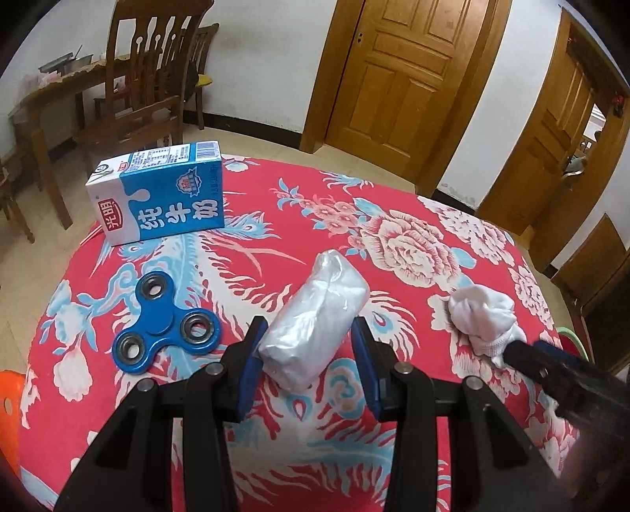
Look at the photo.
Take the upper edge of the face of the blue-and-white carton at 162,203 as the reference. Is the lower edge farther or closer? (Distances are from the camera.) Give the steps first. Normal (right, down, forward): (0.37, 0.73, -0.57)
Result: Farther
